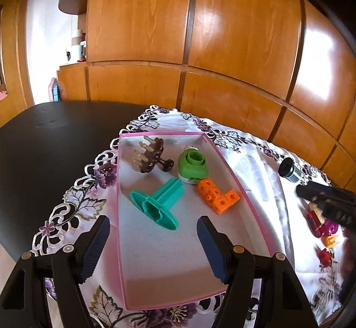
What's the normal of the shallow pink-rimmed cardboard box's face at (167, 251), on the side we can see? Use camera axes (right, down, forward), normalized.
x=0.17, y=-0.74, z=-0.65
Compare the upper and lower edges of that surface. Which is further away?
The upper edge
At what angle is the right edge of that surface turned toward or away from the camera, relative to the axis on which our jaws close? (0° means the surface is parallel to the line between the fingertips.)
Away from the camera by 2°
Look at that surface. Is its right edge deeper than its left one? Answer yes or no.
Yes
